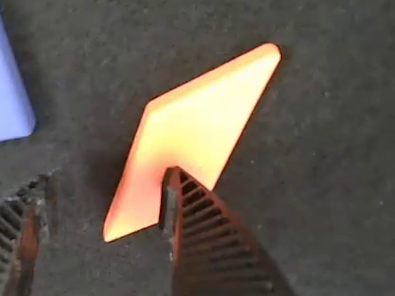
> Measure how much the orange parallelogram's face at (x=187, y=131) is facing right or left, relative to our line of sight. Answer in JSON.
{"direction": "right", "degrees": 12}
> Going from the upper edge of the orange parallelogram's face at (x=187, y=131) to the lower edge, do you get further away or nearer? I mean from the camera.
Further away.
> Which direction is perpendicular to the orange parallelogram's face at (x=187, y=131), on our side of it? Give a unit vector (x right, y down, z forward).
x=0.19, y=0.55, z=-0.81
